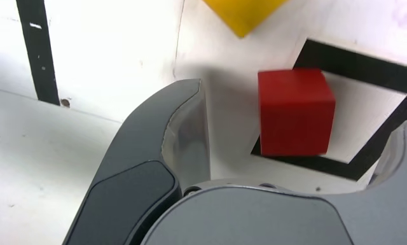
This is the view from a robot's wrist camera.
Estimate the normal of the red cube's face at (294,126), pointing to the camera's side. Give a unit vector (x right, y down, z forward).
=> (-0.11, 0.59, -0.80)
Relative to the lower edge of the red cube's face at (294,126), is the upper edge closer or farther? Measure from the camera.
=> Closer.
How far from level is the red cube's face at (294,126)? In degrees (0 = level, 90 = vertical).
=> 2°.
